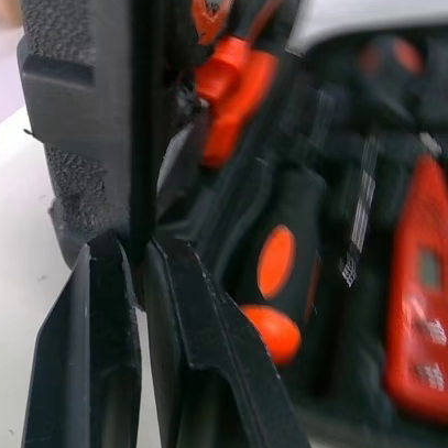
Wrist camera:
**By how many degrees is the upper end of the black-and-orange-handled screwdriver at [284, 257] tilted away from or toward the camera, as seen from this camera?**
43 degrees away from the camera

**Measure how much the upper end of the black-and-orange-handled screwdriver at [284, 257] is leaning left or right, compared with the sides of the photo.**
12 degrees right

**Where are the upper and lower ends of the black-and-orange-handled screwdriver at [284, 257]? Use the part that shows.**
[305, 153] and [262, 360]

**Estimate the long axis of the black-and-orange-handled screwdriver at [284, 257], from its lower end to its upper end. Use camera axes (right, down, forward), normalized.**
x=0.23, y=-0.70, z=0.68

